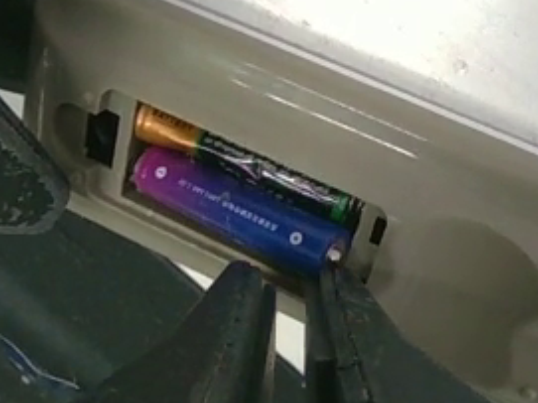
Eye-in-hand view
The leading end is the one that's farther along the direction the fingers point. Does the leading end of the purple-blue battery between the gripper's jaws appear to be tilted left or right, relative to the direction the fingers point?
Left.

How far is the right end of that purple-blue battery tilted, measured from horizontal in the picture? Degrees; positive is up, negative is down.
-26

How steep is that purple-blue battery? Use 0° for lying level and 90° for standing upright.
5 deg.

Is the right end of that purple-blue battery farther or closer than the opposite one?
Closer.

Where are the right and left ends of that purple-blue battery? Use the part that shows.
[340, 262] and [136, 164]

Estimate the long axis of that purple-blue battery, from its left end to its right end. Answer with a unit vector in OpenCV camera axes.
(0.85, 0.40, -0.33)

